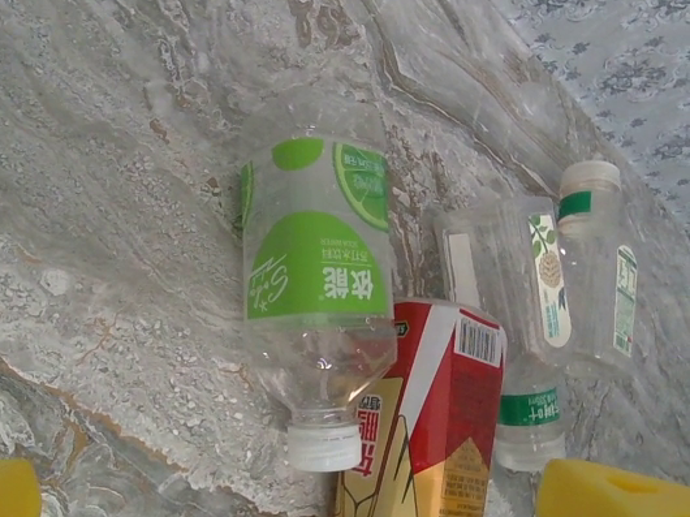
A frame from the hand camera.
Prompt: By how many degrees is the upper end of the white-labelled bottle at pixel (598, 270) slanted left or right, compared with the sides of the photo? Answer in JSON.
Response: {"direction": "left", "degrees": 5}

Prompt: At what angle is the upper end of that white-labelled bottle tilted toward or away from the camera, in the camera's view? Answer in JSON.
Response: {"direction": "away", "degrees": 28}

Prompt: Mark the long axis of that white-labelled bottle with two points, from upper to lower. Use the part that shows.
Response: (587, 160) and (608, 379)

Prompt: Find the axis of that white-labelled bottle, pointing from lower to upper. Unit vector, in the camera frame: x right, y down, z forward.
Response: [0.11, -0.87, 0.48]

